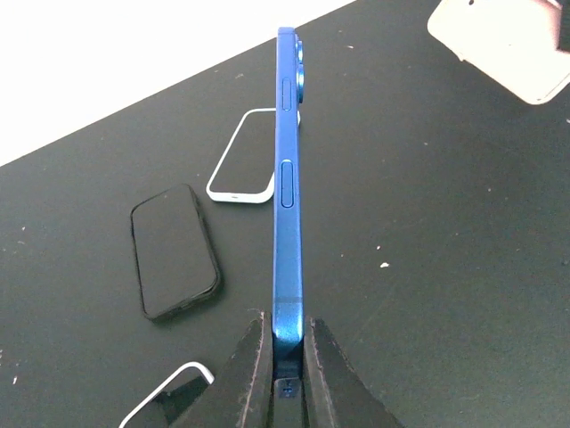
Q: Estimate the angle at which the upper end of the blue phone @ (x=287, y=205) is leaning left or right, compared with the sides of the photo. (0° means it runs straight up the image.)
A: 0 deg
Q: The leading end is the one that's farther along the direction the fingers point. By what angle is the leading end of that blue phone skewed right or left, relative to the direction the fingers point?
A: 0 deg
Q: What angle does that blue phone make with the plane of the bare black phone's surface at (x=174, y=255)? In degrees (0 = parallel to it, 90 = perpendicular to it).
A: 7 deg
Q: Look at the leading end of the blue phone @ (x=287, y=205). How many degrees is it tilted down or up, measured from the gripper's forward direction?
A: 33 deg up
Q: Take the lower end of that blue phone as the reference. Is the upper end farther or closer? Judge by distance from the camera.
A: farther
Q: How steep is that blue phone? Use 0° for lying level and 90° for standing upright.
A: 8 deg
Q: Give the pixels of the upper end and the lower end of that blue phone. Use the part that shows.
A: (x=289, y=28) and (x=286, y=378)
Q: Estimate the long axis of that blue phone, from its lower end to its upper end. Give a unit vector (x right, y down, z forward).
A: [0.01, -0.85, 0.53]
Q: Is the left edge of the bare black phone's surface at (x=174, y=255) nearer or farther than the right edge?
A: farther
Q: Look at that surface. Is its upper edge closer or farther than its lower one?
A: farther
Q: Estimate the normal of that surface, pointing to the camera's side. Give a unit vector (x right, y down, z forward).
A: [-0.23, -0.61, -0.76]
